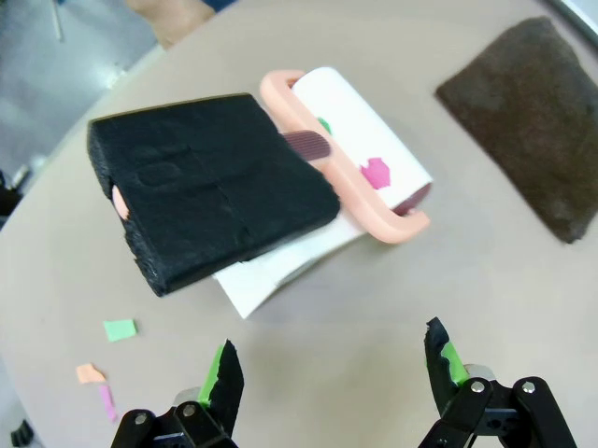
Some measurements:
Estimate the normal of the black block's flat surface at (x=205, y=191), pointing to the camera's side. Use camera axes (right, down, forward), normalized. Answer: (0.40, -0.50, -0.77)
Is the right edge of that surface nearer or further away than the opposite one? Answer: further away
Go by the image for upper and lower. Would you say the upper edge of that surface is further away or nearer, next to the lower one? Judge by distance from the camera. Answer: further away
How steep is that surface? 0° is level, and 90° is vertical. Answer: 39 degrees
